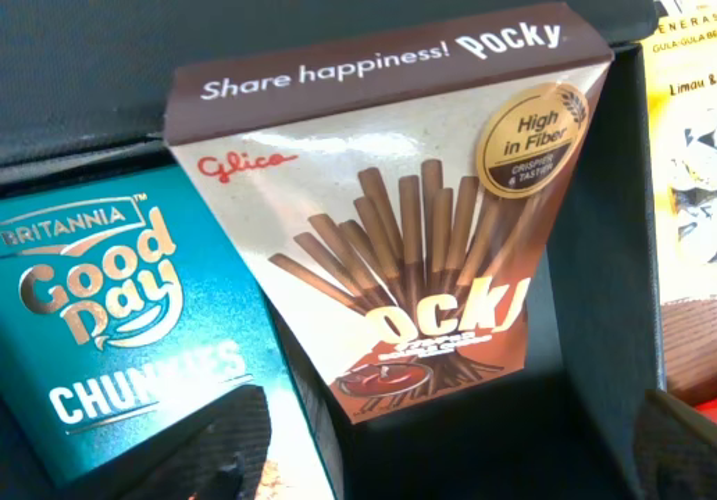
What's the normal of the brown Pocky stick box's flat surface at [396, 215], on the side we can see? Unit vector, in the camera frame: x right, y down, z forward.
[0.11, 0.75, -0.66]
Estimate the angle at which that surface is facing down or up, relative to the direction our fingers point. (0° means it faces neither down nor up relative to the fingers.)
24 degrees down
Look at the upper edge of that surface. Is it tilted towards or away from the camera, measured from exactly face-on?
Towards the camera
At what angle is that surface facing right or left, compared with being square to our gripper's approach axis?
15 degrees right
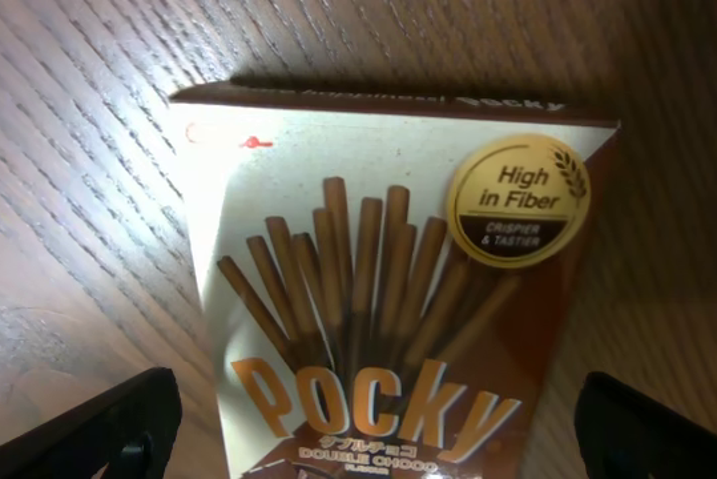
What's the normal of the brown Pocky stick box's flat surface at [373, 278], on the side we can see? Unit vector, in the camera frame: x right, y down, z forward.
[-0.10, 0.43, -0.90]
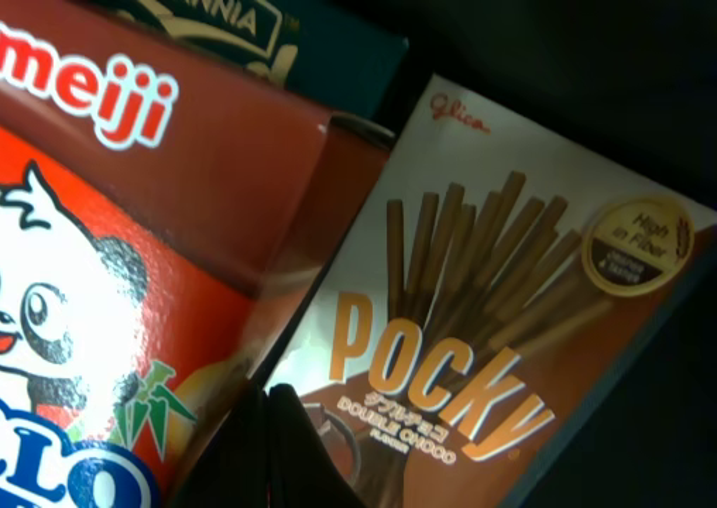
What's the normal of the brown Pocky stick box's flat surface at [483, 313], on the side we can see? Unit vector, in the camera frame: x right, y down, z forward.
[0.09, 0.23, -0.97]
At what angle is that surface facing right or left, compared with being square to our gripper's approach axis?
6 degrees left
